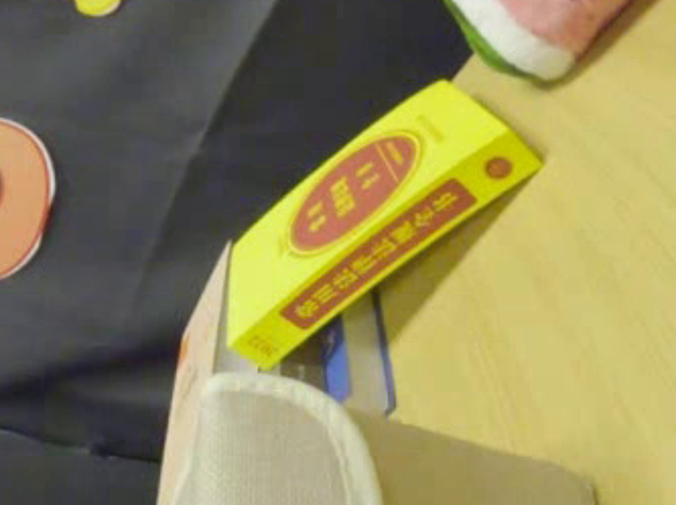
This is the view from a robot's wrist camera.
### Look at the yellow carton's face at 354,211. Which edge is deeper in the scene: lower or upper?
upper

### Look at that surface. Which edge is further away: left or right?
left

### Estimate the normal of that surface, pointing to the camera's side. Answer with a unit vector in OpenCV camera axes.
(-0.69, -0.58, -0.44)

